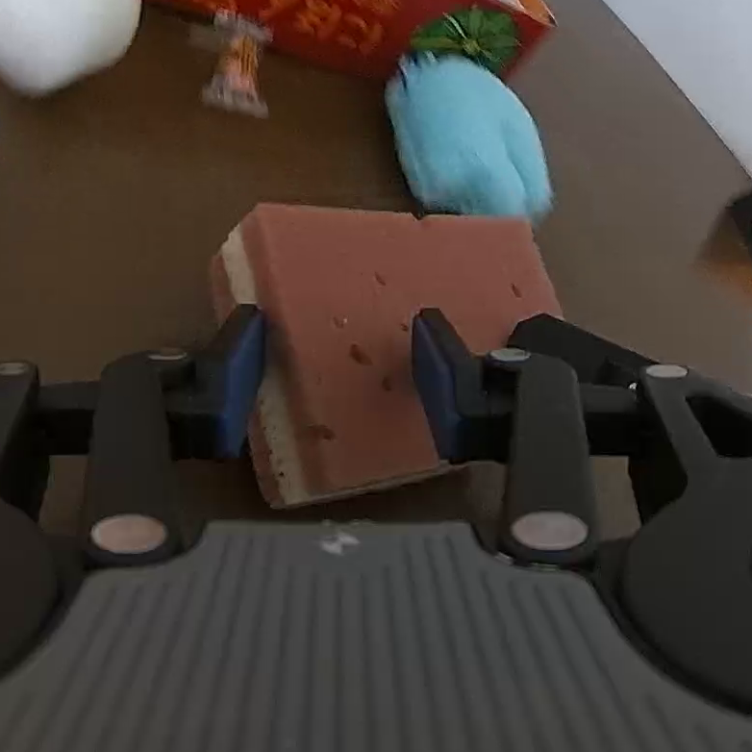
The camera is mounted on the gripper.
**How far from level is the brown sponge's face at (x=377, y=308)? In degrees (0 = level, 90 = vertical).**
13 deg.

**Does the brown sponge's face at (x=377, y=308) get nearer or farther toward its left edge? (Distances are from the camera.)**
Nearer.

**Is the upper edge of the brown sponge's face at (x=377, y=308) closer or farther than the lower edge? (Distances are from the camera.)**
Farther.

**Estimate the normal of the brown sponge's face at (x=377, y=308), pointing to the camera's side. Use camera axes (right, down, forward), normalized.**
(0.50, -0.29, -0.82)

